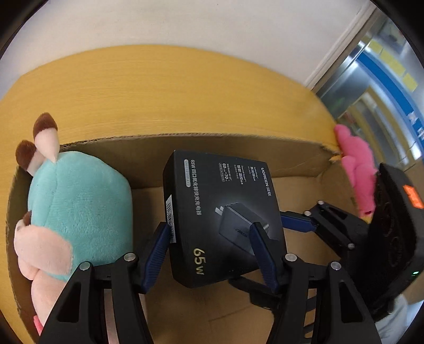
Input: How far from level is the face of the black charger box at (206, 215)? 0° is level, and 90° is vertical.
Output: 9 degrees
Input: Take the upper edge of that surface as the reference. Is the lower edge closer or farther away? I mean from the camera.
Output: Closer
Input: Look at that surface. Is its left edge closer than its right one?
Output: Yep
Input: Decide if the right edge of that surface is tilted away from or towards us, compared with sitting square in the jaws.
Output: Away
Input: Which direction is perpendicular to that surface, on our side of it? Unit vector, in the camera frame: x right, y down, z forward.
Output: [0.46, -0.41, -0.79]
